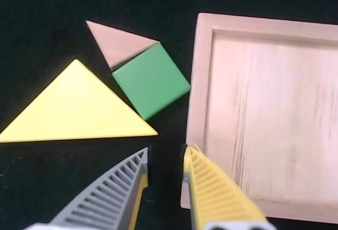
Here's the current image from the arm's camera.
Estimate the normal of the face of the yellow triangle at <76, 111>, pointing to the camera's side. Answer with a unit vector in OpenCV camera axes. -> [-0.01, -0.17, -0.99]
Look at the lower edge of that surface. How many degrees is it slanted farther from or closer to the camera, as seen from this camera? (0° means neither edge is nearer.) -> Closer by 11 degrees.
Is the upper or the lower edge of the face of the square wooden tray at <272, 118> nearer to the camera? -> Lower.
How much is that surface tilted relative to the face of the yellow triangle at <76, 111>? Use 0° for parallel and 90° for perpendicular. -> 1 degree.
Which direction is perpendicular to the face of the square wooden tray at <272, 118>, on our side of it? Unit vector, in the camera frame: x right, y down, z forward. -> [0.00, -0.17, -0.98]
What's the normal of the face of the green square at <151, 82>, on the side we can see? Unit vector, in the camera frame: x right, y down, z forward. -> [0.00, -0.17, -0.99]
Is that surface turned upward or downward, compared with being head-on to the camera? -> Up.
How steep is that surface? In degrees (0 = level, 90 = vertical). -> 0 degrees.
